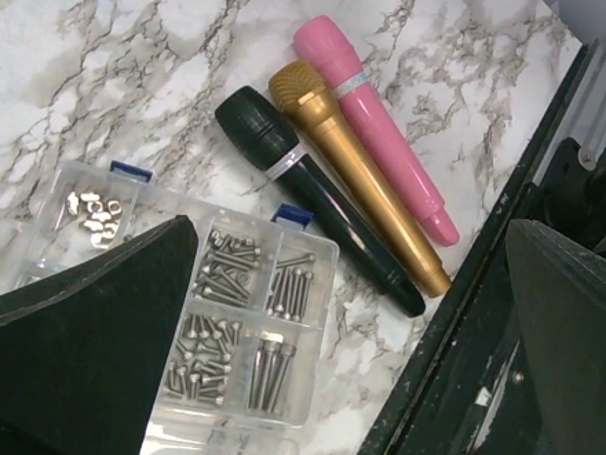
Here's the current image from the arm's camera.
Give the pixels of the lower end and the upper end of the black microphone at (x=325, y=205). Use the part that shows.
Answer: (x=422, y=312) and (x=228, y=97)
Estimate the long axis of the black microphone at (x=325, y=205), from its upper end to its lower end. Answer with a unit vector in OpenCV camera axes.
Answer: (0.67, 0.72, 0.21)
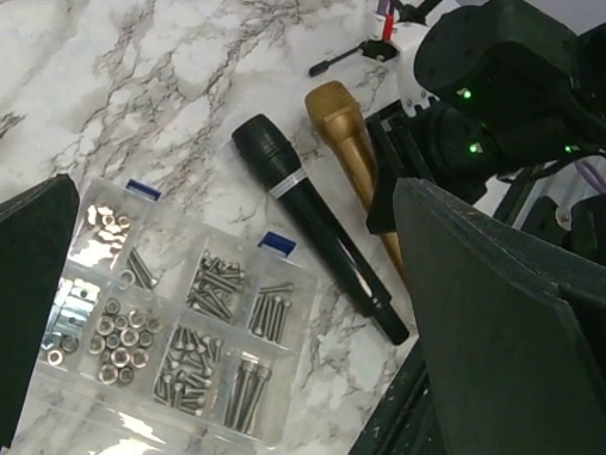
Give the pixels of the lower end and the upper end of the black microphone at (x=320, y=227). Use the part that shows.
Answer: (x=402, y=342) and (x=244, y=122)
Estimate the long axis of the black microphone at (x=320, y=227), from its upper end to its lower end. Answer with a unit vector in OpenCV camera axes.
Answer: (0.58, 0.80, 0.15)
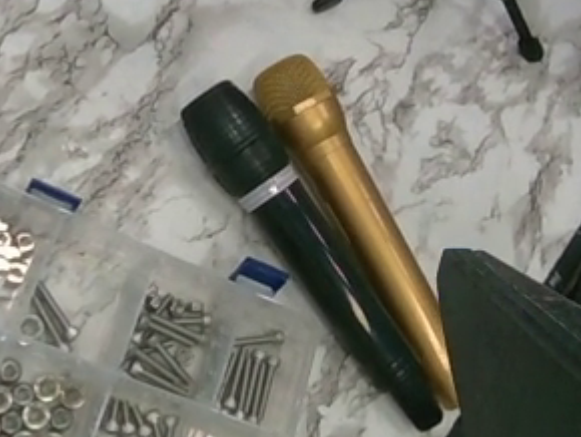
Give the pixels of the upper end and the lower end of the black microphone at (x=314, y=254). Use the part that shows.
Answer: (x=201, y=94) and (x=435, y=424)
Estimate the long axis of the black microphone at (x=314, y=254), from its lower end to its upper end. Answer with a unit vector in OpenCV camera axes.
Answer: (-0.57, -0.80, -0.16)
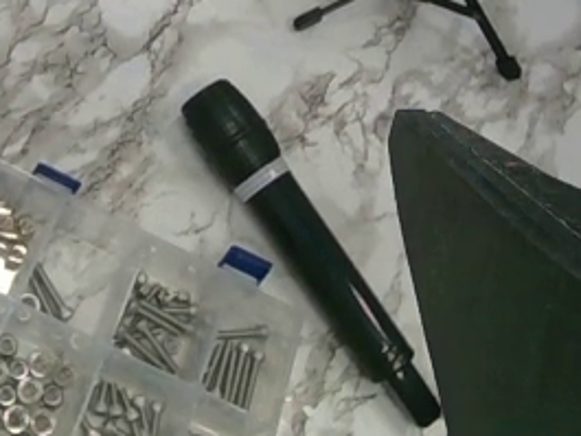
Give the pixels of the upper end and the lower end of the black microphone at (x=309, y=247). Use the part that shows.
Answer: (x=200, y=91) and (x=432, y=422)
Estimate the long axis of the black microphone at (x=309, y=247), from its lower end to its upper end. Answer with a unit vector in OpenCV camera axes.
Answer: (-0.57, -0.81, -0.09)
